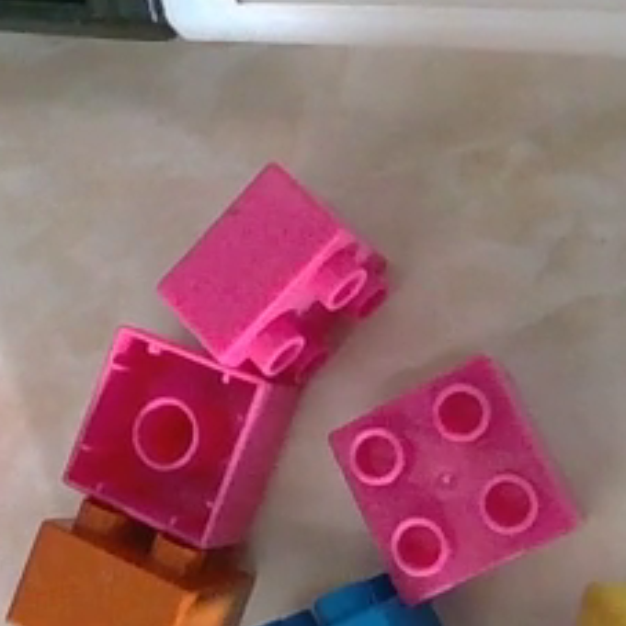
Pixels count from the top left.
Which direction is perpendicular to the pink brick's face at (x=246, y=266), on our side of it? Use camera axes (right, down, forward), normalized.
x=-0.31, y=-0.13, z=-0.94
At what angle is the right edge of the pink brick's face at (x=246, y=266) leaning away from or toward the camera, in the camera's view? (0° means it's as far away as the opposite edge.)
22 degrees toward the camera
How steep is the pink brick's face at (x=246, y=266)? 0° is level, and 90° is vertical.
0 degrees
